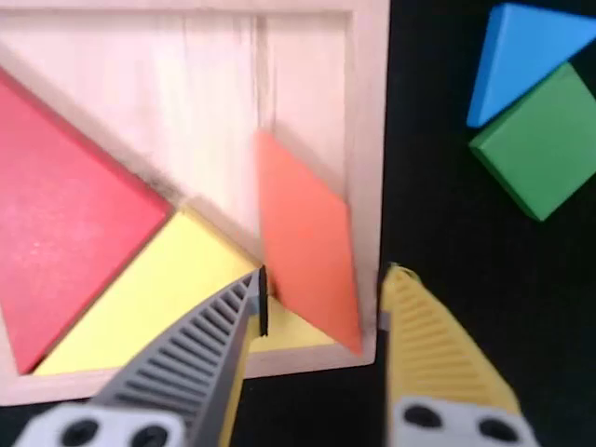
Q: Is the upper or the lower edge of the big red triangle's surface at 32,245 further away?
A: the lower edge
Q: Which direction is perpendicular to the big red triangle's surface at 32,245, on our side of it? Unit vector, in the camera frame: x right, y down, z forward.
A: x=0.11, y=0.28, z=-0.95
